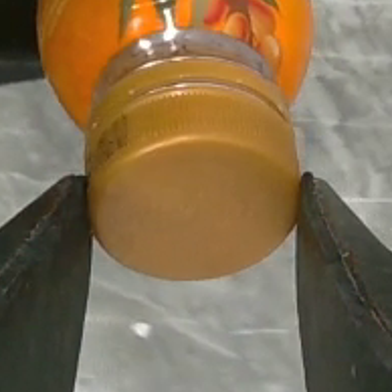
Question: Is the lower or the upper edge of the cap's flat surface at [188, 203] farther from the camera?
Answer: Lower.

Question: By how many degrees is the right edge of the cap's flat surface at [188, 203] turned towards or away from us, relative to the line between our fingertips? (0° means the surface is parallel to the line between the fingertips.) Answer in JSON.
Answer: {"direction": "away", "degrees": 6}

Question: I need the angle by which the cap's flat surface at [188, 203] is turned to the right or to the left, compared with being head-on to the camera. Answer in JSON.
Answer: {"direction": "right", "degrees": 4}

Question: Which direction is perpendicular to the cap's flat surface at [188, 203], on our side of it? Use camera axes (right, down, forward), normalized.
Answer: x=0.07, y=0.64, z=-0.77

